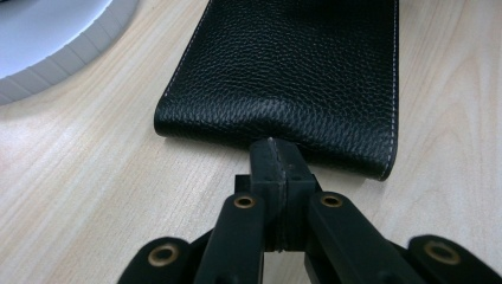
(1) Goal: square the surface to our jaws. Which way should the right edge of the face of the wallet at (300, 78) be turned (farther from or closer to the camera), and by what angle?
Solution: Turn it farther from the camera by 3°.
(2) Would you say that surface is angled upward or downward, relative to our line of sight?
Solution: Up.
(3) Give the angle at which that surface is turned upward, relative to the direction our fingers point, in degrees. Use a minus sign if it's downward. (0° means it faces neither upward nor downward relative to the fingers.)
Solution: 42
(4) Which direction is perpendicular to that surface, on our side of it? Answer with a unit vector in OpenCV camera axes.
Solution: (-0.05, -0.41, -0.91)
